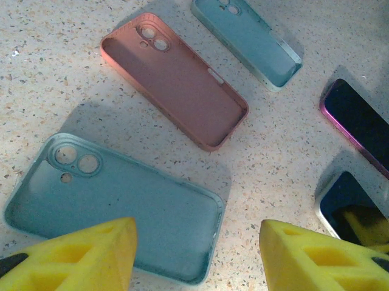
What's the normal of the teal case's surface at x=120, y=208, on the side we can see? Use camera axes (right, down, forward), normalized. x=0.33, y=-0.33, z=-0.88
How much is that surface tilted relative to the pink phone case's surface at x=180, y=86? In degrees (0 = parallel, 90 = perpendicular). 1°.
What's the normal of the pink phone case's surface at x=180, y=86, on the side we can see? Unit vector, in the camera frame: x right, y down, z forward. x=0.33, y=-0.32, z=-0.89
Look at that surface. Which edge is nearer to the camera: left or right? The left edge.
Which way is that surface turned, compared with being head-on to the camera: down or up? Up.
